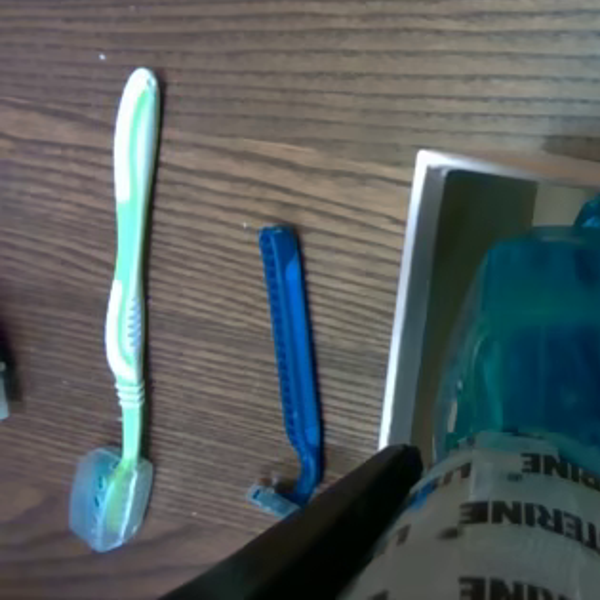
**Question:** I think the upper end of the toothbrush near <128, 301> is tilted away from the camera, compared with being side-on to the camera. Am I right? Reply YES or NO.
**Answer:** NO

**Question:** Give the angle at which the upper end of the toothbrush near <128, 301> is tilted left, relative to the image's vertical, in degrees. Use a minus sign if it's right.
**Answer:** -3

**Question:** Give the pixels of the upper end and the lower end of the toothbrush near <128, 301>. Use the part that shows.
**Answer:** <140, 68> and <114, 548>

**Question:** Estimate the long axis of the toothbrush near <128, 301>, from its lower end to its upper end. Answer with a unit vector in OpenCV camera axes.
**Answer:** (0.06, -0.97, -0.25)

